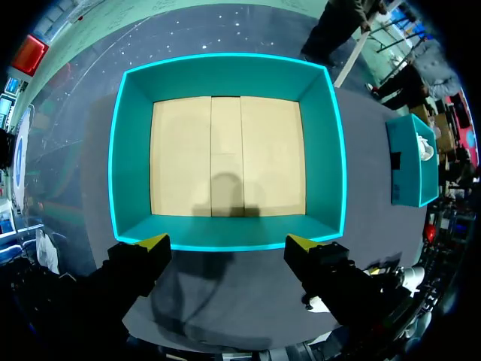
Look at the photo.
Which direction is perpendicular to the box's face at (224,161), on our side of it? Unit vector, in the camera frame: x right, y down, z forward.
[0.07, 0.02, -1.00]
